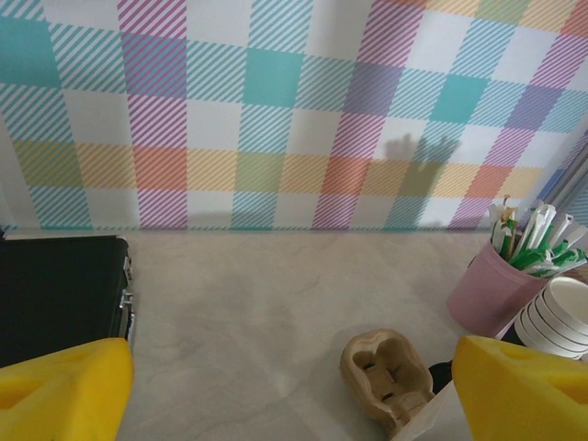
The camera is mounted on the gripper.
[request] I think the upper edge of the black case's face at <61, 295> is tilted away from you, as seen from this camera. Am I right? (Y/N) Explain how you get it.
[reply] Normal (right, down, forward): [0.17, -0.76, -0.63]
Result: Y
